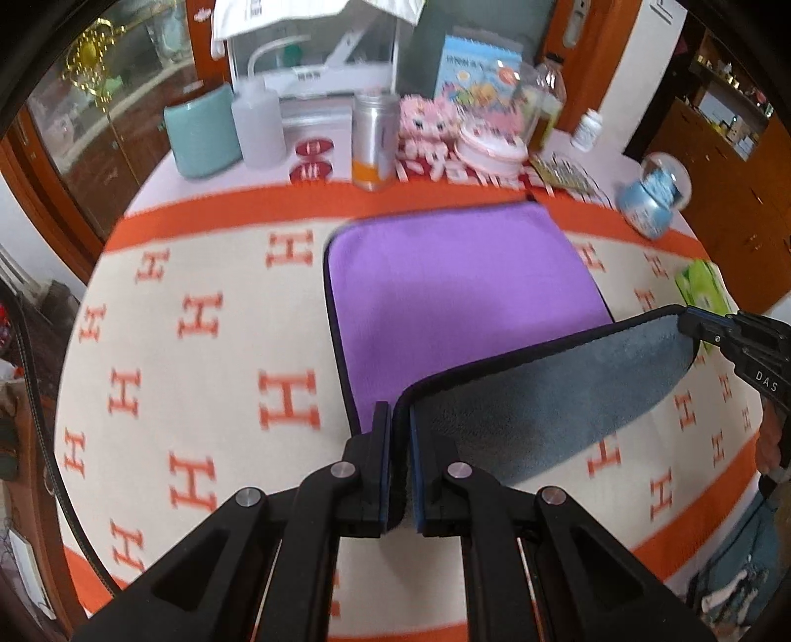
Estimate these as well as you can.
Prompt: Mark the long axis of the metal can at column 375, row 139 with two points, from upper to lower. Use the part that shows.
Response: column 378, row 89 and column 372, row 189

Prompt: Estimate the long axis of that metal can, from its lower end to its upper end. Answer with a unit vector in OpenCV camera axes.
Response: (0.09, -0.59, -0.81)

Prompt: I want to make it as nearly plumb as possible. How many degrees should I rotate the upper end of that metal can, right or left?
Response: 0°

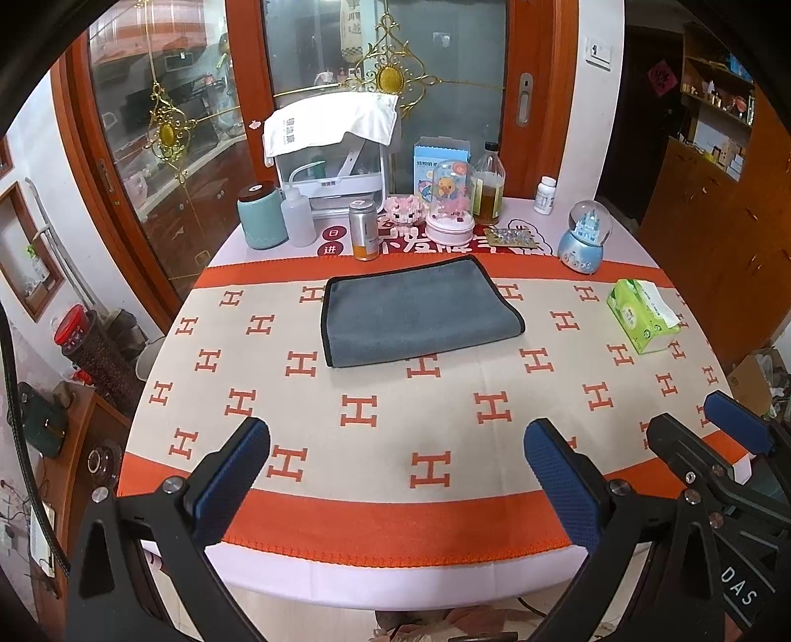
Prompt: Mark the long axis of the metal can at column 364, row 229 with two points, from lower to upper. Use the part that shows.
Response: column 367, row 260 and column 360, row 198

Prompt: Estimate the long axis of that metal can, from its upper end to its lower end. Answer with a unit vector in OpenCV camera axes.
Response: (0.04, 0.74, 0.67)

